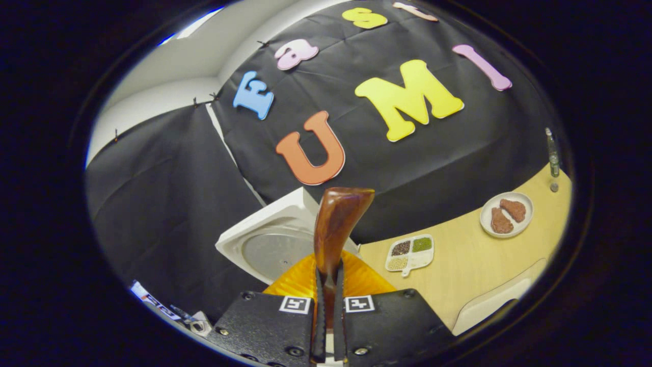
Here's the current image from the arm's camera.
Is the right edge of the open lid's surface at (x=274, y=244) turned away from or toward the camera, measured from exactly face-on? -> toward the camera
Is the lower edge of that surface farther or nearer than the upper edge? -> farther
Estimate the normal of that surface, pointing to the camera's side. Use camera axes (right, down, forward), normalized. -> x=-0.08, y=0.40, z=-0.92
